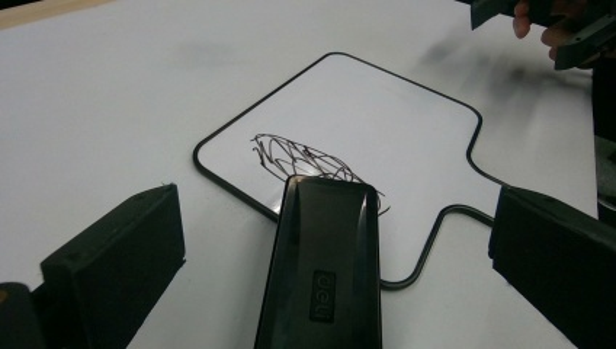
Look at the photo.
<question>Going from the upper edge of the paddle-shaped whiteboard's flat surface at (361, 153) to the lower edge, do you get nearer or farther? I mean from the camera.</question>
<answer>nearer</answer>
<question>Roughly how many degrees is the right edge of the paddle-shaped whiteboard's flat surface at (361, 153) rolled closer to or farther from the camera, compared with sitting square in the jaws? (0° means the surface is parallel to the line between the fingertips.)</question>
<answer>6 degrees farther</answer>
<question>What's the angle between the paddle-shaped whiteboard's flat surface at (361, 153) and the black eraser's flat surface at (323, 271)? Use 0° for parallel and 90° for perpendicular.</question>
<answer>3 degrees</answer>
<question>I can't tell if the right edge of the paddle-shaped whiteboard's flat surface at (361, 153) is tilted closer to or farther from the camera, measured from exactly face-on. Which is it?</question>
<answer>farther</answer>
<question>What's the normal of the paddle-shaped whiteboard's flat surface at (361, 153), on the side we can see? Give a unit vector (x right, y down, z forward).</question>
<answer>[0.11, -0.66, -0.74]</answer>
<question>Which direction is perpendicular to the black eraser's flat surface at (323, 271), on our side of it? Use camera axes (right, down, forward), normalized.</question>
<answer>[0.13, -0.62, -0.77]</answer>
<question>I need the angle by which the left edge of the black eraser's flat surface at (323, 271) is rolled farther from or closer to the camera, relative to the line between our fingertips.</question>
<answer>7 degrees closer</answer>
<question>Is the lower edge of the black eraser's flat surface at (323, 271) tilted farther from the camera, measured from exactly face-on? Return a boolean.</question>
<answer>false</answer>
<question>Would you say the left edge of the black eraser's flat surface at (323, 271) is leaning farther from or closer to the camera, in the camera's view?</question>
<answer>closer</answer>
